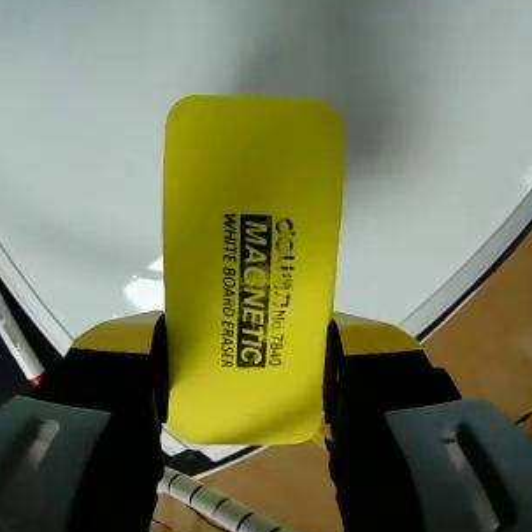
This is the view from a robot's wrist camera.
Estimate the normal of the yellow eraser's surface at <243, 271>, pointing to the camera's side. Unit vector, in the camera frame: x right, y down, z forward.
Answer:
x=0.11, y=0.22, z=-0.97
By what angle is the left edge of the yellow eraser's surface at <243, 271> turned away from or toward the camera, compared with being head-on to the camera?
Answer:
3° toward
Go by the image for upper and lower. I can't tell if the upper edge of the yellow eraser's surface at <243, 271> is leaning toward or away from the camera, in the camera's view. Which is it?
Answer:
toward
